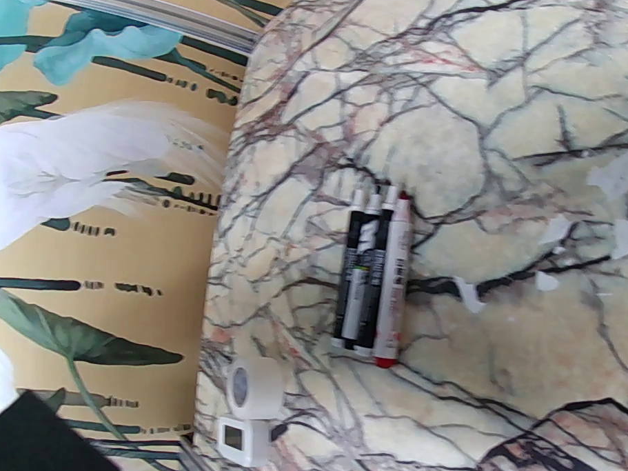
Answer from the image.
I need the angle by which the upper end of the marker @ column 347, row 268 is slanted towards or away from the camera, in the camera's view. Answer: 5 deg away from the camera
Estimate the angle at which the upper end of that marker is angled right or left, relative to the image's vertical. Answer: 9 deg right
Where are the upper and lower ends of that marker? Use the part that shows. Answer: column 360, row 189 and column 334, row 346
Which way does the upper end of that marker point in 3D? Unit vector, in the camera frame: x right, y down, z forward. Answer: x=0.17, y=-0.97, z=0.14
